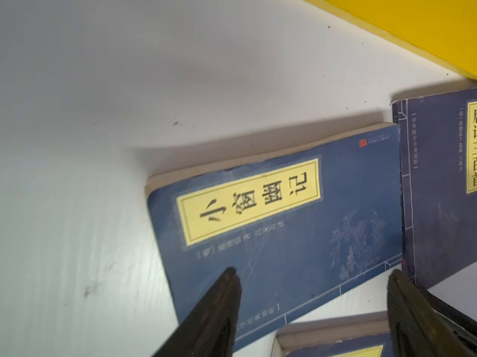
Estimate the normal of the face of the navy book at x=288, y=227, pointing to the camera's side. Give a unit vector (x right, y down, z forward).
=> [0.21, 0.30, -0.93]
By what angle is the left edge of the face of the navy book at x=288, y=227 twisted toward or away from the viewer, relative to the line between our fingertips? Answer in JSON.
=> {"direction": "toward", "degrees": 28}
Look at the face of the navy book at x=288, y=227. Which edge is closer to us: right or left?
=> left
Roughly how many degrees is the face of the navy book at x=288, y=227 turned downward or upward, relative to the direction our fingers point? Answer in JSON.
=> {"direction": "up", "degrees": 16}
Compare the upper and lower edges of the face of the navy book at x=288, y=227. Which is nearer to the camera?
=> upper
